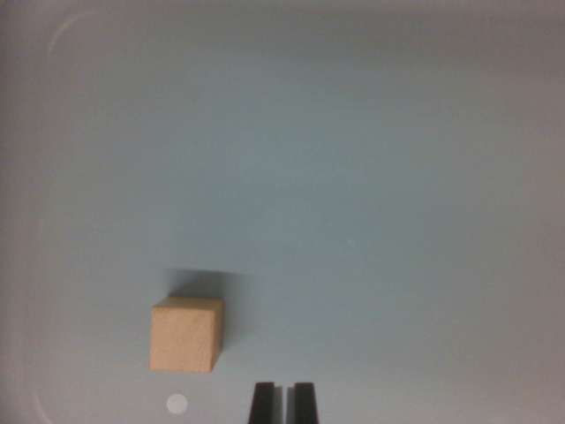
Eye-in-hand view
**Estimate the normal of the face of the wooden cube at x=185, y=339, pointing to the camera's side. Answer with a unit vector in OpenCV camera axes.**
[-0.04, 0.02, -1.00]

